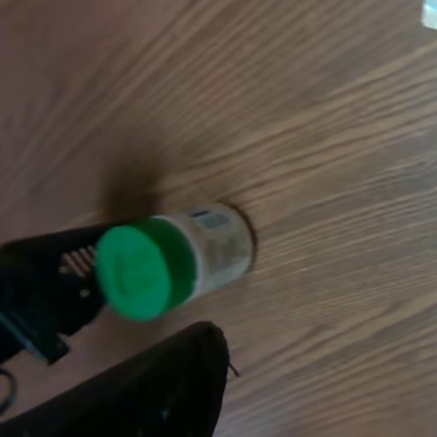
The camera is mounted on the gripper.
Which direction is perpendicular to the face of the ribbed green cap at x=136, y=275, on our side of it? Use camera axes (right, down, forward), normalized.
x=-0.63, y=0.18, z=-0.75
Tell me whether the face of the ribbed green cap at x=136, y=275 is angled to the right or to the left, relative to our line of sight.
left
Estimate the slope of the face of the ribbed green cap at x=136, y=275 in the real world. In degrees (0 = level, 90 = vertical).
5 degrees
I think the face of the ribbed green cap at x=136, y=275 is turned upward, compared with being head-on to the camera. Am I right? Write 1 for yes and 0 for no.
0
